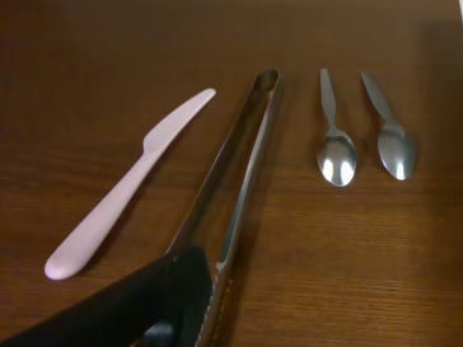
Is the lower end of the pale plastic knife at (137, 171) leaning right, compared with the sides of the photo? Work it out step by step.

Ends: lower (53, 279); upper (204, 84)
Result: No

